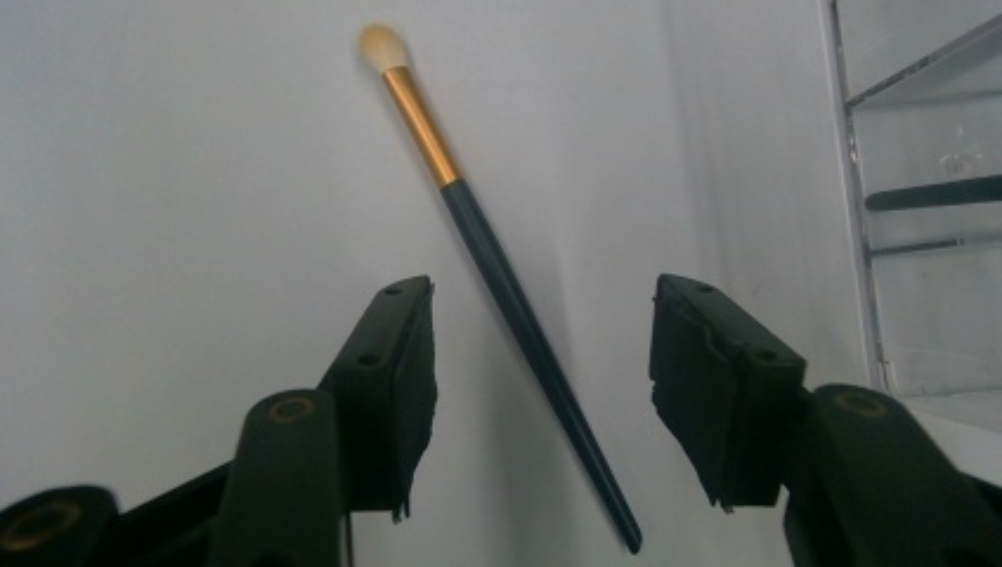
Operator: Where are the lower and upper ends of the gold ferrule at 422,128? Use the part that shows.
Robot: 450,184 and 392,67
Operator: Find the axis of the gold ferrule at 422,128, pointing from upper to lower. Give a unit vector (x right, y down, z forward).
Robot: x=0.45, y=0.89, z=0.00
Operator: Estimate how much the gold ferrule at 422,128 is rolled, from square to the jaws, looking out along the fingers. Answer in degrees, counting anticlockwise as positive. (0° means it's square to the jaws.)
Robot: 28
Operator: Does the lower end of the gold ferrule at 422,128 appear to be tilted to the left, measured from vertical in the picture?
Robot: no
